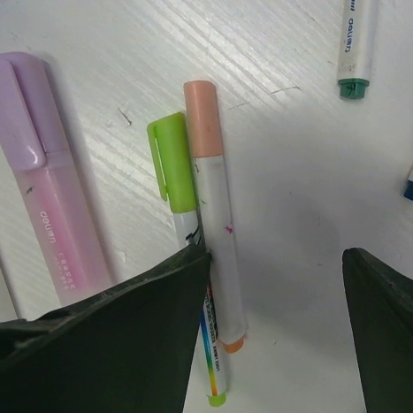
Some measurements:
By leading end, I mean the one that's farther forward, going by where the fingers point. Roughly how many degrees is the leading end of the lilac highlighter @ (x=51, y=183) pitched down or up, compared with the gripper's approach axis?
56 degrees up

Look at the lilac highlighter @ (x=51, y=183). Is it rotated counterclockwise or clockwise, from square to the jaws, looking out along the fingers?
Counterclockwise

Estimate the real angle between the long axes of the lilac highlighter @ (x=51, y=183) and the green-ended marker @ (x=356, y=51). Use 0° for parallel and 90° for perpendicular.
11 degrees

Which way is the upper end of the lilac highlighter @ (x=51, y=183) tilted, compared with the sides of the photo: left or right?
Left

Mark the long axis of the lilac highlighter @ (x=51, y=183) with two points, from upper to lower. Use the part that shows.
(x=10, y=52) and (x=86, y=298)

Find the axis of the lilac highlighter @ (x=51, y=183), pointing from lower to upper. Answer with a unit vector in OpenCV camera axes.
[-0.18, -0.96, -0.23]

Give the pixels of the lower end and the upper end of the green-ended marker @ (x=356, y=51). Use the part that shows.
(x=353, y=98) and (x=361, y=0)

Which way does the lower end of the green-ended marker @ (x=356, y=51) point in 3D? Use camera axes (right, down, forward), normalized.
[-0.01, 0.98, 0.19]

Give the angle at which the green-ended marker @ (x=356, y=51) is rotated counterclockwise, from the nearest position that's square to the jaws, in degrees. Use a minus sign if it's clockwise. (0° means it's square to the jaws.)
-3

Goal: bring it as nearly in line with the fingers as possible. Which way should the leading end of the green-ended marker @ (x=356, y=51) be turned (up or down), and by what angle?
Turn it 51 degrees down

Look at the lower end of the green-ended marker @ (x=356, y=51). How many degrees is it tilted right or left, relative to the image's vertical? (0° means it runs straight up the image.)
4 degrees left

